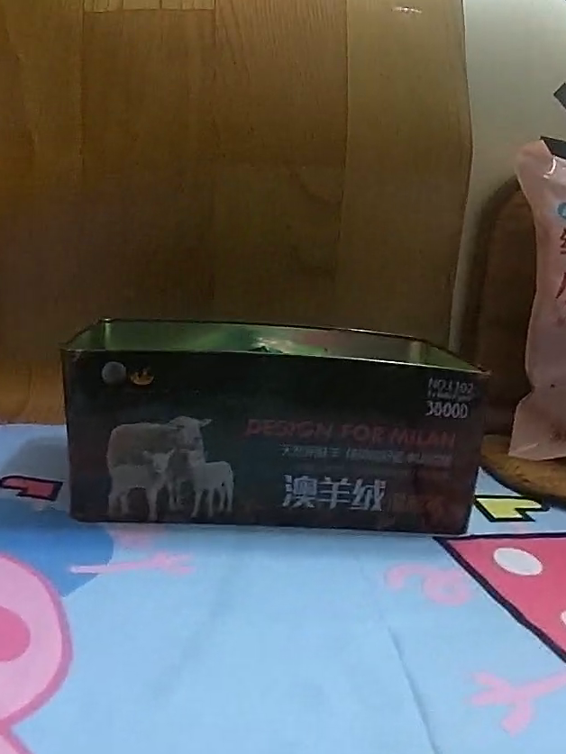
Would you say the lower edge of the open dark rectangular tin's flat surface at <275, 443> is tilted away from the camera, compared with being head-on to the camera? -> yes
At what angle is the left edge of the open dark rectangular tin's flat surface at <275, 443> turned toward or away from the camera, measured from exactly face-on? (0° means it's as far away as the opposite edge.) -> 7 degrees toward
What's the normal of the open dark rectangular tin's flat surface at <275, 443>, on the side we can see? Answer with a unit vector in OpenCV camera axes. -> (0.12, 0.19, -0.97)
